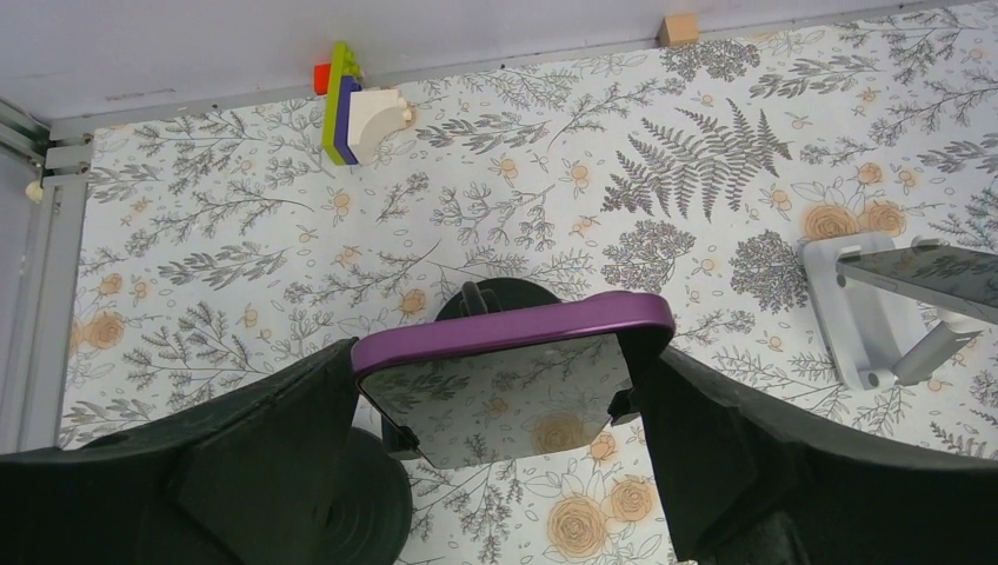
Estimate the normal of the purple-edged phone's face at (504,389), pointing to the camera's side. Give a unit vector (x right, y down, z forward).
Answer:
(0.13, 0.86, -0.49)
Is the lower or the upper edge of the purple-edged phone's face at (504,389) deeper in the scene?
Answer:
lower
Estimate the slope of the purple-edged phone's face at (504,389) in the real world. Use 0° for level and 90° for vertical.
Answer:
77°
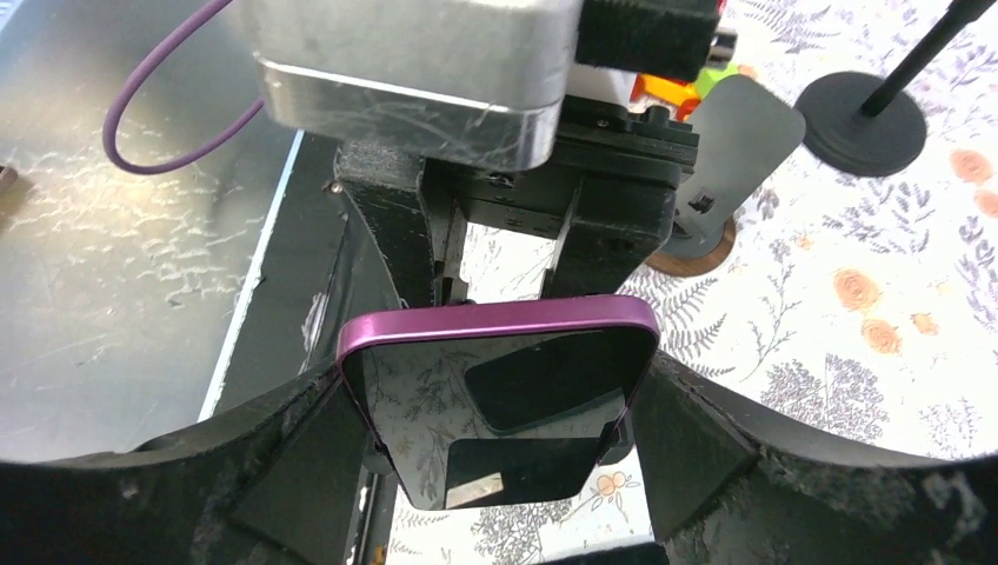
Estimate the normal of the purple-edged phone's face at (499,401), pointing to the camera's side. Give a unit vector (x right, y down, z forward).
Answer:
(0.08, 0.75, -0.66)
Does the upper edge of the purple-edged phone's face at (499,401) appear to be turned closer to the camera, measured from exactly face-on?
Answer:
yes
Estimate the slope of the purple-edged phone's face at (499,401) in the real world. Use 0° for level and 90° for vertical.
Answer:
73°
